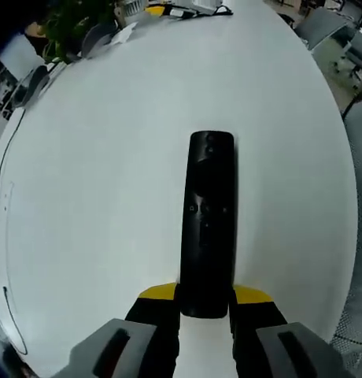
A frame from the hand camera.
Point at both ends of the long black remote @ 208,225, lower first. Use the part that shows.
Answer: 204,318 and 211,131
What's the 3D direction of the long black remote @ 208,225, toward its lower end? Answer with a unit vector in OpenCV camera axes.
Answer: [-0.07, 0.97, -0.24]
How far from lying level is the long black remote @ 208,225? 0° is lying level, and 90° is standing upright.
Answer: 0°
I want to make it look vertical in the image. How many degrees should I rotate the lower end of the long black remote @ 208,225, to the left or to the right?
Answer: Turn it right by 2°
